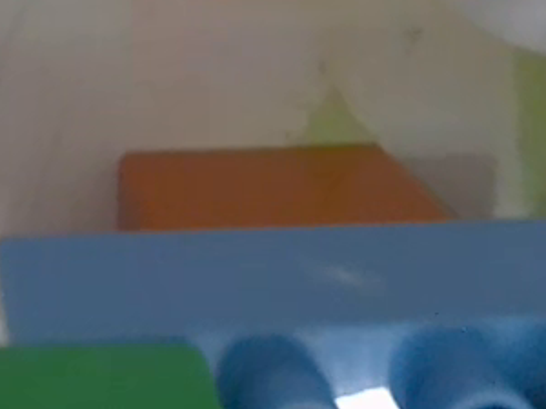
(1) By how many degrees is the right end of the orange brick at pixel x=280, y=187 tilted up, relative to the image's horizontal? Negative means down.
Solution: 2
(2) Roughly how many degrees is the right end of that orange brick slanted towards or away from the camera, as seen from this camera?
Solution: 23° away.
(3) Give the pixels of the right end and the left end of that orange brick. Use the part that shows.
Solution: x=447, y=181 and x=120, y=193
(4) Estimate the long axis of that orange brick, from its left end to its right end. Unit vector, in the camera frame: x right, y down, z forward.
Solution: [0.93, -0.05, 0.37]
